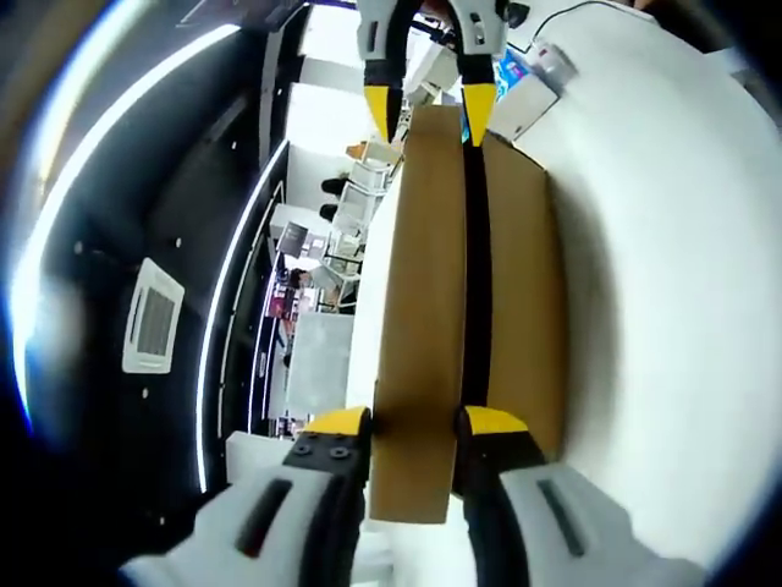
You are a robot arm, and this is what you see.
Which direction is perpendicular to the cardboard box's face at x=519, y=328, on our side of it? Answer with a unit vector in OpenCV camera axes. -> [0.34, -0.15, -0.93]
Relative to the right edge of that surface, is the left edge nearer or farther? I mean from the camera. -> Nearer
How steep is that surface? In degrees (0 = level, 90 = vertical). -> 89 degrees
